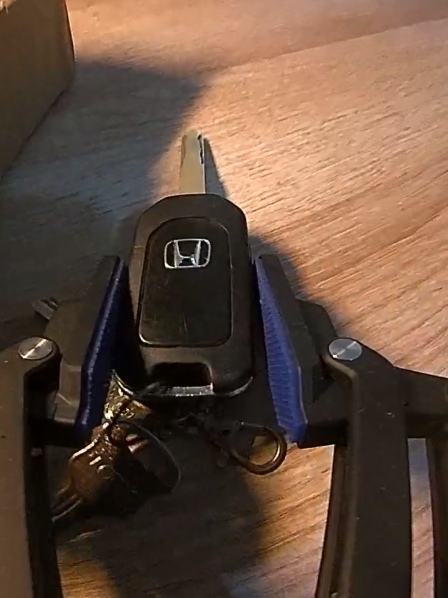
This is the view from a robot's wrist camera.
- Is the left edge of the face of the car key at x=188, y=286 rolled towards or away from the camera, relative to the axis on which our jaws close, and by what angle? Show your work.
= Normal (right, down, forward): x=0.00, y=-0.51, z=-0.86
Line between the fingertips: x=1.00, y=-0.01, z=0.09
Result: 4 degrees away from the camera
